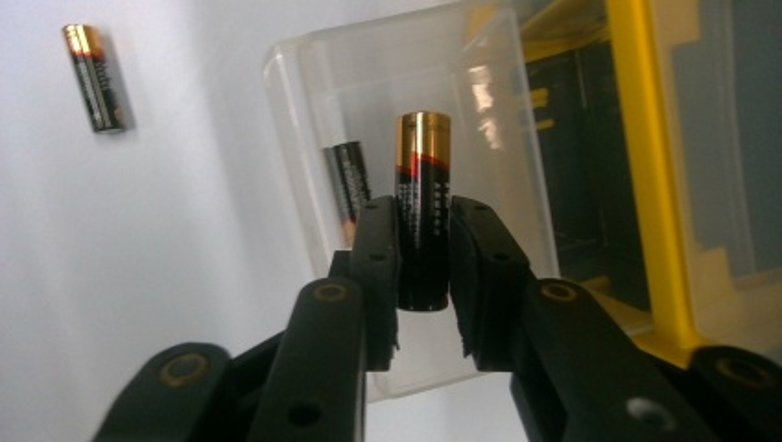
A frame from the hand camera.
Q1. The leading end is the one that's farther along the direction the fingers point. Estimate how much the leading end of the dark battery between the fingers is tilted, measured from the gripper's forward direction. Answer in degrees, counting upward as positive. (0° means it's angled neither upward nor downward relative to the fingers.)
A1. 72

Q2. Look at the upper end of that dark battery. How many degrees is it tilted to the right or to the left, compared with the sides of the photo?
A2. Left by 1 degree.

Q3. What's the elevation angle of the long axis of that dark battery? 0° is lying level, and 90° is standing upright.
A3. 7 degrees.

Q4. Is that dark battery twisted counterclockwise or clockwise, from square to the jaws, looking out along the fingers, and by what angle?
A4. CCW by 1 degree.

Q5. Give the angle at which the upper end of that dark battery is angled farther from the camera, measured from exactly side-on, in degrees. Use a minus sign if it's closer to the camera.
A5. 2

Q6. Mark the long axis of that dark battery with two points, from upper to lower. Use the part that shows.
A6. x=421, y=113 and x=425, y=310

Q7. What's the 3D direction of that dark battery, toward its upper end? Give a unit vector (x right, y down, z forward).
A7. [-0.02, -1.00, 0.01]

